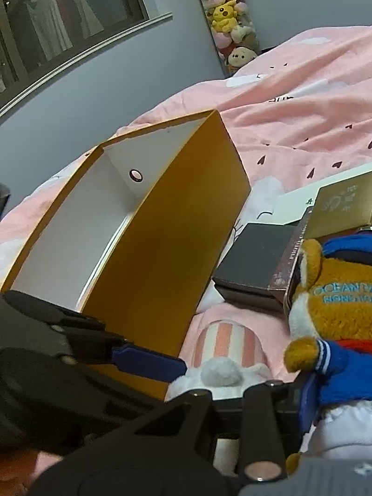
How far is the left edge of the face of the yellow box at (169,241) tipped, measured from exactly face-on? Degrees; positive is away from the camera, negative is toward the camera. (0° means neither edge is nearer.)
-45

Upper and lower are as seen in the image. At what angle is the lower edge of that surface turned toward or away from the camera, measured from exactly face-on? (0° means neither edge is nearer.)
1 deg toward

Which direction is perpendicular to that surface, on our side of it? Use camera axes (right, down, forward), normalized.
x=0.74, y=0.00, z=-0.67

